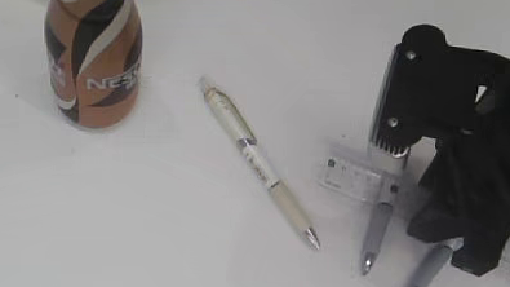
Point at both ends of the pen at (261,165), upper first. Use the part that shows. (202,78) and (318,249)
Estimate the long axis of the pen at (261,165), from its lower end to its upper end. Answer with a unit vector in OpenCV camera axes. [-0.55, -0.79, 0.25]
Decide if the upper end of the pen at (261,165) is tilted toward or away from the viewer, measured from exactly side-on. away
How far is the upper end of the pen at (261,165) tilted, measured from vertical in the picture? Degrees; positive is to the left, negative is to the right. 34
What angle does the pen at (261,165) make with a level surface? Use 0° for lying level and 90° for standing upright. 1 deg
